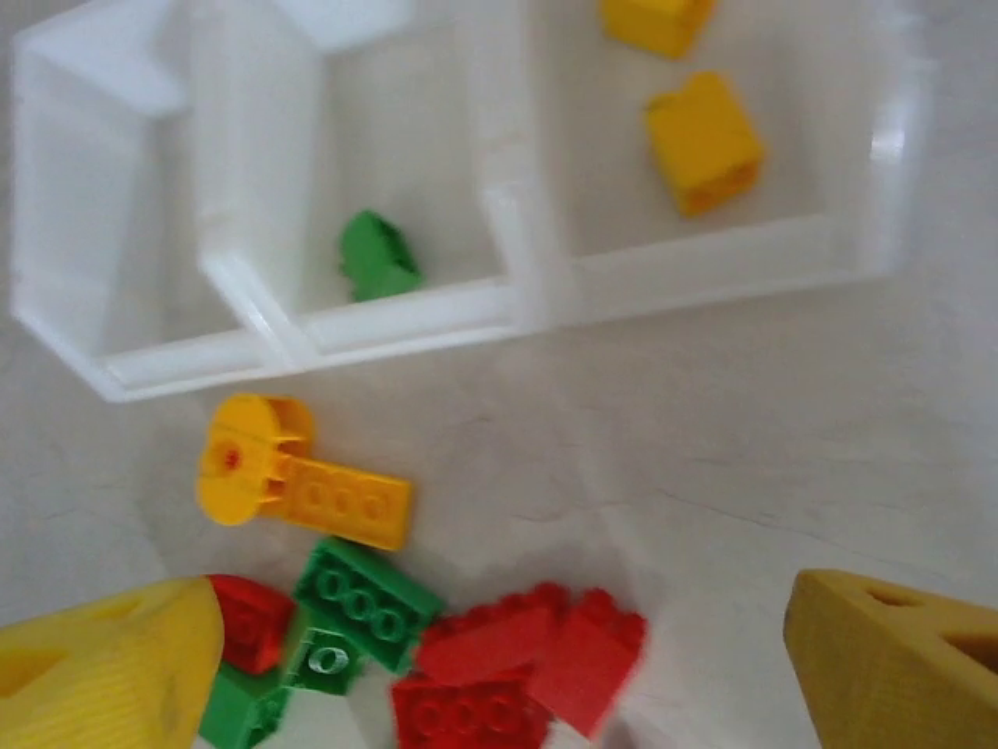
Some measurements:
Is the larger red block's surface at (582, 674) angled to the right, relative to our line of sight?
No
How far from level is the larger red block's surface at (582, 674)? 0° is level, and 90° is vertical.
2 degrees
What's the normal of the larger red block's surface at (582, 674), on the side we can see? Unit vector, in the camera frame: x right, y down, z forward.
[-0.30, -0.10, -0.95]
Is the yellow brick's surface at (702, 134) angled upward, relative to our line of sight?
Yes
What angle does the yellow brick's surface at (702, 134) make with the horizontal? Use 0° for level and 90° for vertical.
1 degree
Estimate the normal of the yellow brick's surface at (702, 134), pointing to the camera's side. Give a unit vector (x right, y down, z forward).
[-0.30, -0.09, -0.95]
